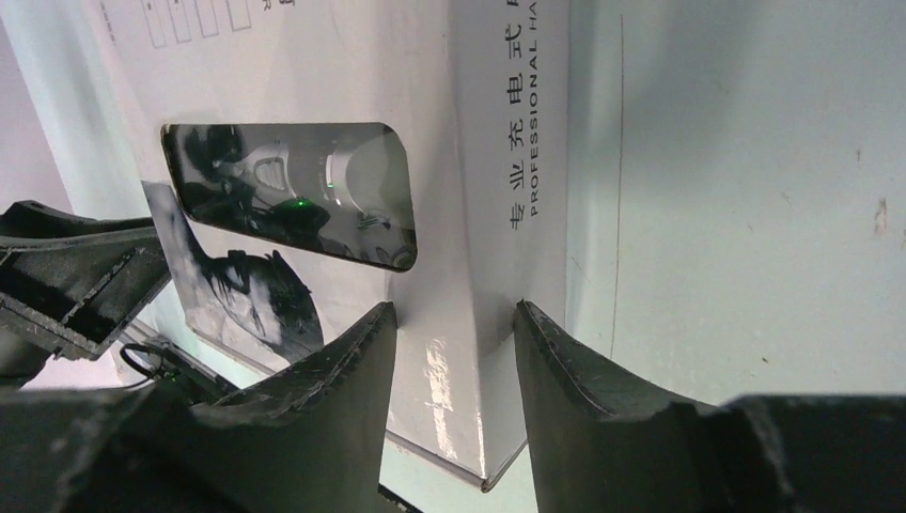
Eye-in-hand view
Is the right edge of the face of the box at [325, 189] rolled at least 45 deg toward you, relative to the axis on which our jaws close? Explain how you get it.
Normal (right, down, forward): x=-0.59, y=0.34, z=-0.73
Line between the fingertips: x=1.00, y=0.00, z=-0.01
Result: Nope.
